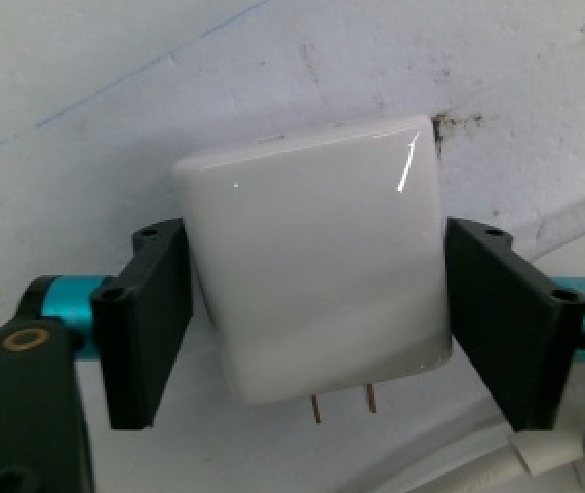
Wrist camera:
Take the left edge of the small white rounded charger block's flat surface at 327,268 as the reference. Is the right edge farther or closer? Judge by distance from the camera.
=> farther
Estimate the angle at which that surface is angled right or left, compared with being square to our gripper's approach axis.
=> right by 3°
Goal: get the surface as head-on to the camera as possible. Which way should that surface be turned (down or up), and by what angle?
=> turn it up by 18°
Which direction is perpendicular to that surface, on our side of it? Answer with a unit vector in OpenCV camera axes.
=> (0.09, 0.26, -0.96)
